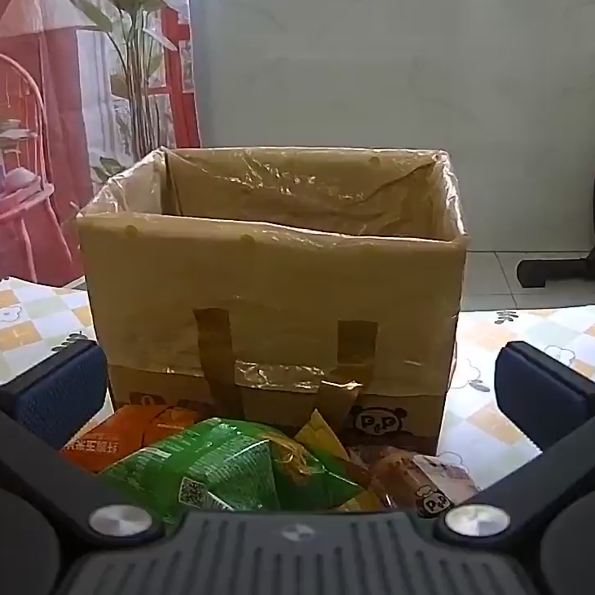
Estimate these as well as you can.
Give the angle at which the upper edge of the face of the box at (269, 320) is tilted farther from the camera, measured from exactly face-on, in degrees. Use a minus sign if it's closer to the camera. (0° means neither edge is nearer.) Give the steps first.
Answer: Normal (right, down, forward): (-0.18, 0.51, -0.84)
Result: -33
